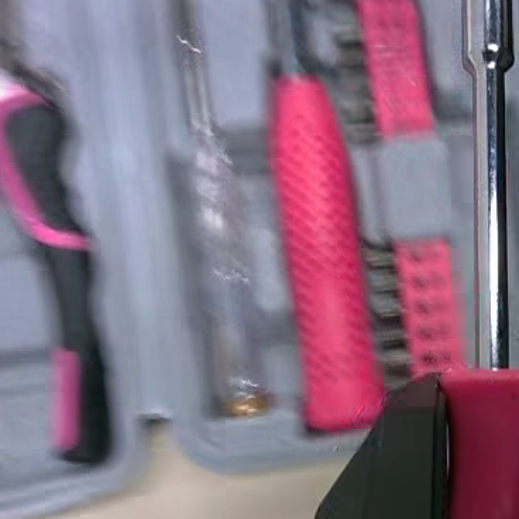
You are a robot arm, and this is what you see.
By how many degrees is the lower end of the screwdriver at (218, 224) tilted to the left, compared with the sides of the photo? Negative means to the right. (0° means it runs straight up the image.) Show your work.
Ends: lower (247, 416); upper (184, 0)
Result: -9
